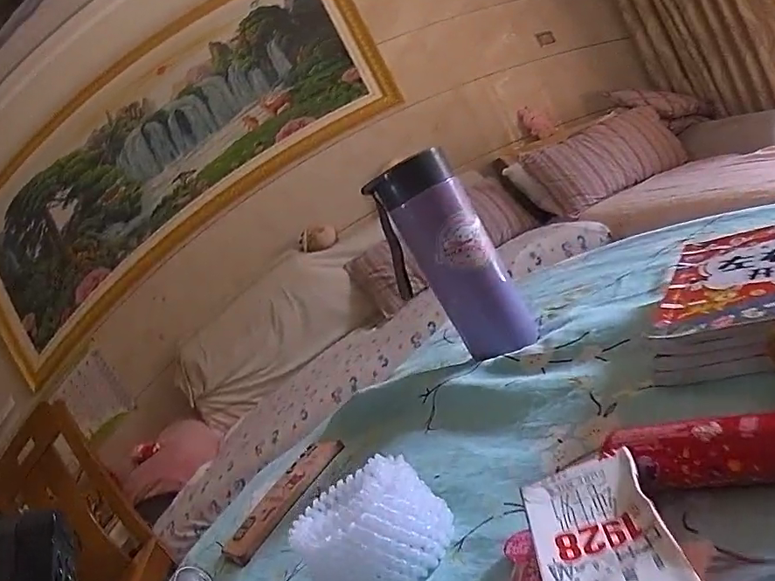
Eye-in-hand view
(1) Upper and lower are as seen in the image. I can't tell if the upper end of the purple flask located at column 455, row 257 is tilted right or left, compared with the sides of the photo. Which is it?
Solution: left
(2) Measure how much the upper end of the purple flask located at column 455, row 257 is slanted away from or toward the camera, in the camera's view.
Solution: 4 deg toward
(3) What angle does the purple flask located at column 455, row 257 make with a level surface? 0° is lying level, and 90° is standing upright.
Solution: 88 deg
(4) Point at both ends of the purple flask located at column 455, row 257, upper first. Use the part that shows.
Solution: column 400, row 160 and column 511, row 356
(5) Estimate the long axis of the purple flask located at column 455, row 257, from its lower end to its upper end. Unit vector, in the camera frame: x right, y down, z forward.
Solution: (-0.54, -0.84, -0.04)
